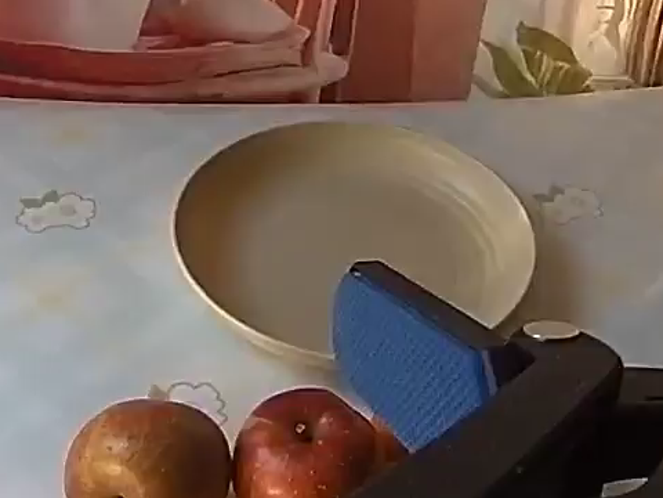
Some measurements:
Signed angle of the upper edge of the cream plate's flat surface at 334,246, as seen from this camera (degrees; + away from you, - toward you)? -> 48
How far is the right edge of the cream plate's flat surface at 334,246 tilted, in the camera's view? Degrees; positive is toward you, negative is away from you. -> -9
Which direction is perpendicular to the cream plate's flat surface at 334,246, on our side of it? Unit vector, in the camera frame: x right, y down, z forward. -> [0.10, -0.73, -0.67]
